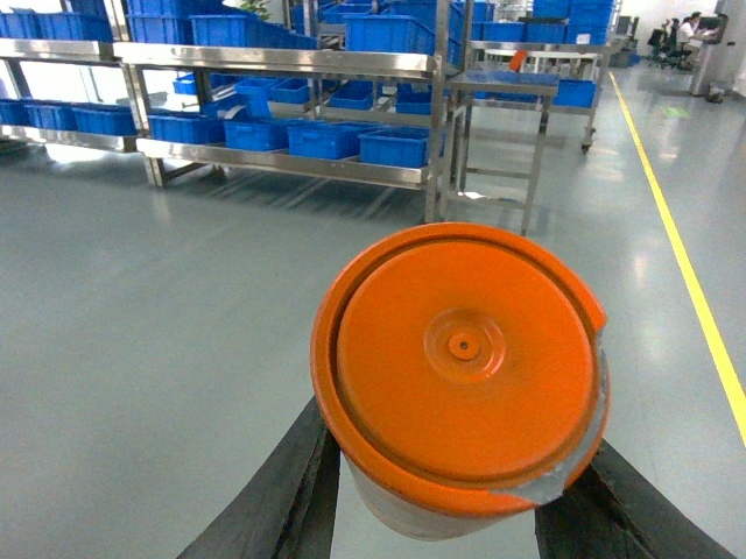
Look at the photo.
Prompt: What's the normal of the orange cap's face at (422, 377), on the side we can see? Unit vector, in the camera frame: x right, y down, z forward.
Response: (-0.02, -0.26, -0.97)

